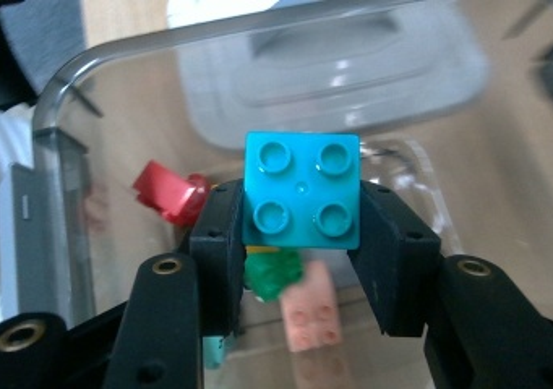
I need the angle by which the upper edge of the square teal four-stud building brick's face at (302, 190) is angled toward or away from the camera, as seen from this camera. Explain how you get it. Normal (right, down, forward): x=0.00, y=-0.09, z=-1.00
Result: Away from the camera by 6 degrees
